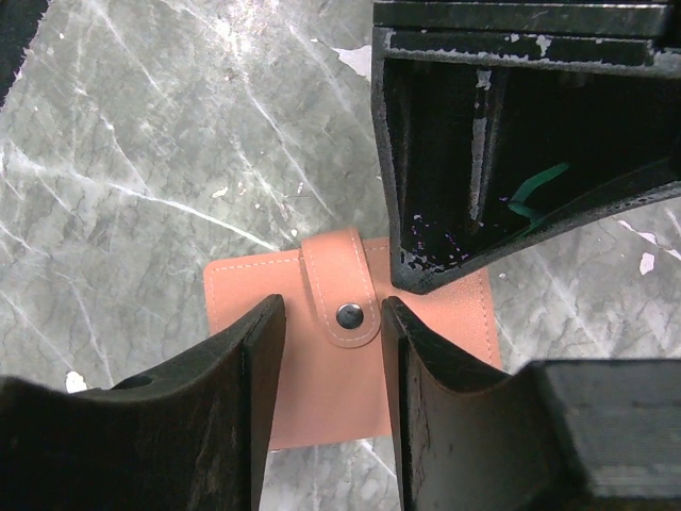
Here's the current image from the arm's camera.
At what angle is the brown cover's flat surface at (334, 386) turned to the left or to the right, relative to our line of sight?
Left by 7 degrees
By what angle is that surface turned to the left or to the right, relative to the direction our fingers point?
Left by 6 degrees
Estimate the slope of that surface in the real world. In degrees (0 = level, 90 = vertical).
6 degrees
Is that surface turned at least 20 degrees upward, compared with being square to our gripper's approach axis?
Yep
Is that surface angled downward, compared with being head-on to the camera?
Yep
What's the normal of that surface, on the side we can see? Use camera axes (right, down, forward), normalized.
[-0.10, 0.16, -0.98]
